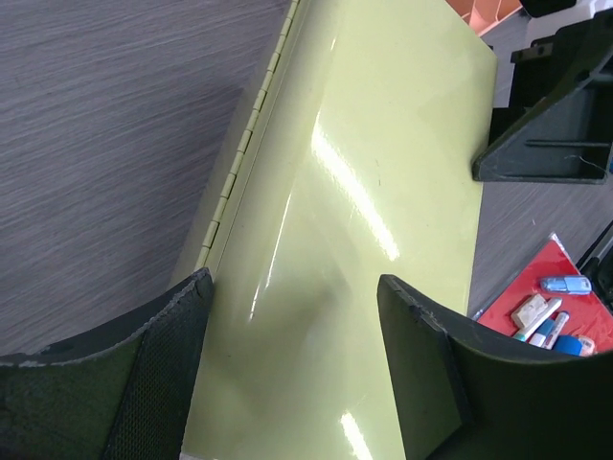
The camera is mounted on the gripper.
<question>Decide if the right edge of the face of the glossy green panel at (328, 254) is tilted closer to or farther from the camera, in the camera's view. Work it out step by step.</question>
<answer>Normal (right, down, forward): [0.53, -0.09, -0.84]
Result: Farther</answer>
